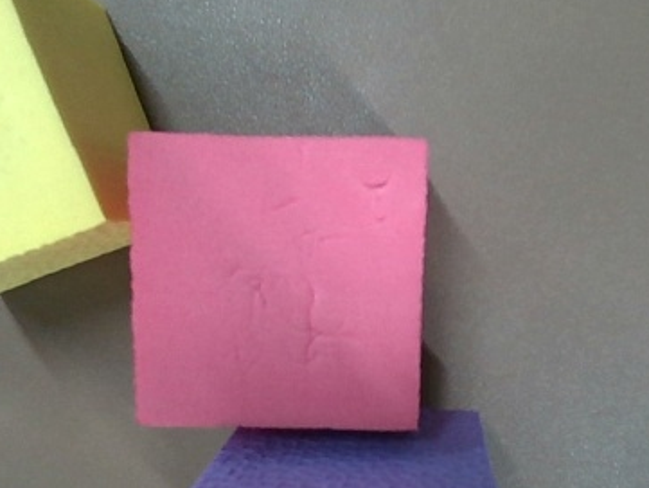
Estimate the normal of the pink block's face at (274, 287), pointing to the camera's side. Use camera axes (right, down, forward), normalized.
x=-0.09, y=0.01, z=-1.00

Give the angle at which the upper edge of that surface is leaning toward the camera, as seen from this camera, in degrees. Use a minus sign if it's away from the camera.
4

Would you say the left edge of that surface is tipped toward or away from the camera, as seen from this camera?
away from the camera

